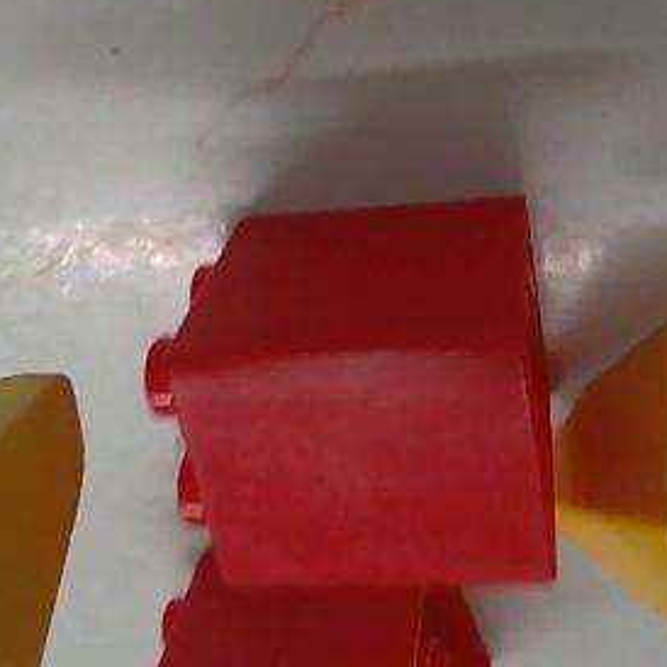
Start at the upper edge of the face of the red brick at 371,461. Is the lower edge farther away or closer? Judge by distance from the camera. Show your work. Normal (right, down, forward): x=-0.18, y=0.56, z=-0.81
Result: farther away
